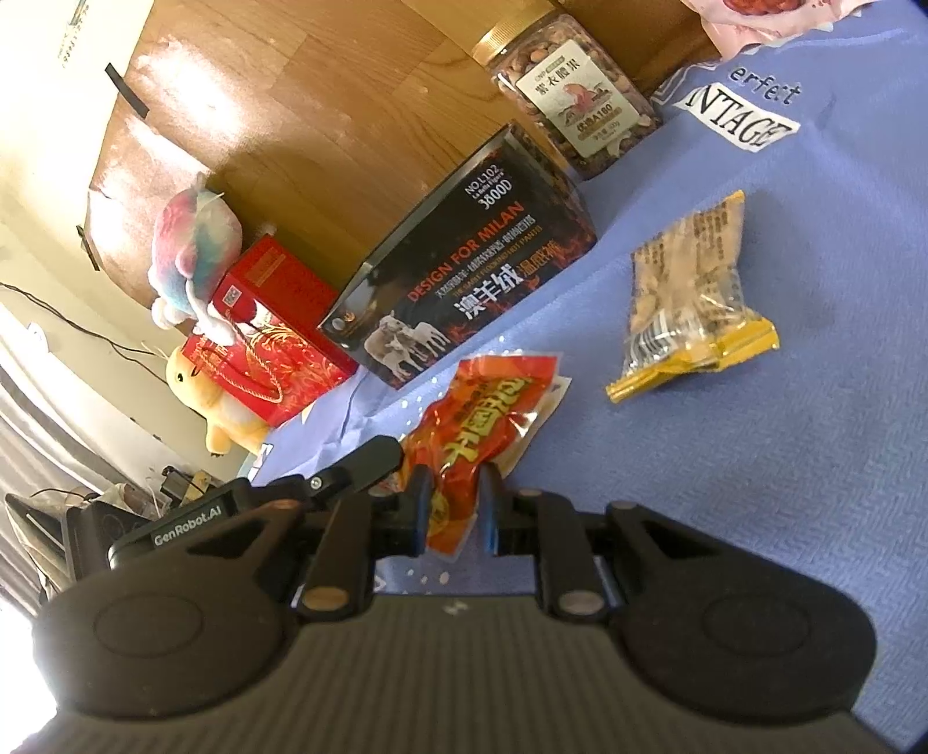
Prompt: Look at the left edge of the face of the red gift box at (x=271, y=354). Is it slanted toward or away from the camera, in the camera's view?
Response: Away

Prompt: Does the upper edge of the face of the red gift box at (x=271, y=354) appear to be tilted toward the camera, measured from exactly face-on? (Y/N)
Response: Y

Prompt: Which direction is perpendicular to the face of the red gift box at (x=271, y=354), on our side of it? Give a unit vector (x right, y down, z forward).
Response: x=-0.16, y=0.67, z=-0.73

